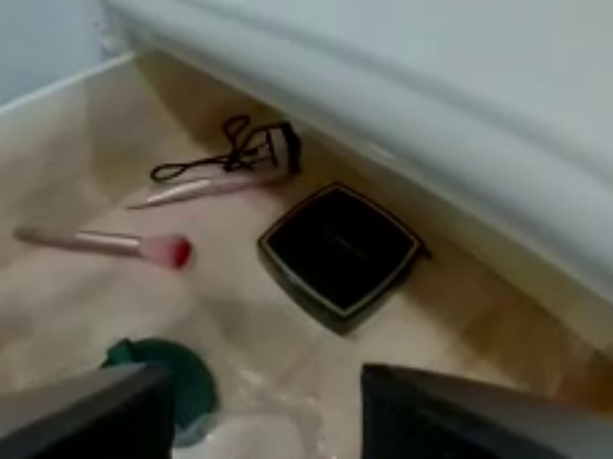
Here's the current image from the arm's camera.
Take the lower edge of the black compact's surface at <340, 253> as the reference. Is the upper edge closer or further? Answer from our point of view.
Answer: further
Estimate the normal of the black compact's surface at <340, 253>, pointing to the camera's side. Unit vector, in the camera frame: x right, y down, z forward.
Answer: x=0.05, y=-0.54, z=-0.84
